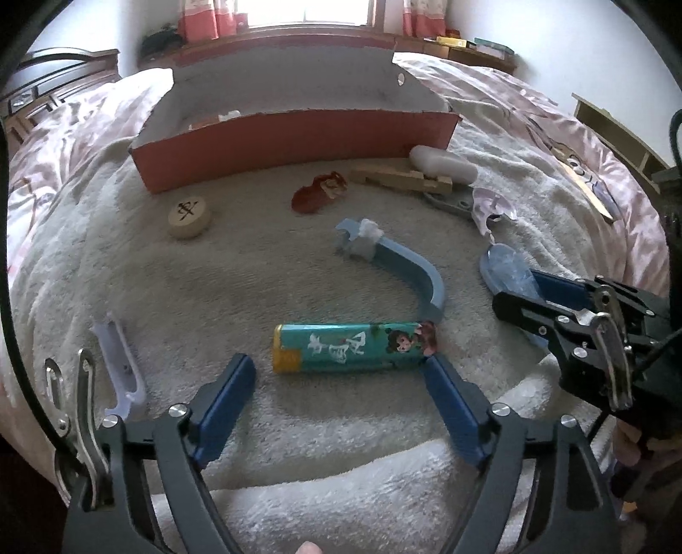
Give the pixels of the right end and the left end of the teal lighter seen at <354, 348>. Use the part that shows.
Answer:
<436, 343> and <272, 348>
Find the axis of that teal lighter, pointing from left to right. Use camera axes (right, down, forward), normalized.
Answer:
[0.99, 0.01, 0.12]
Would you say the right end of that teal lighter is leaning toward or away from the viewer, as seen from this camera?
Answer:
Away from the viewer.
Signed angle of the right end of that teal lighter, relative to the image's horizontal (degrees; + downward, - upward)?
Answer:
-2
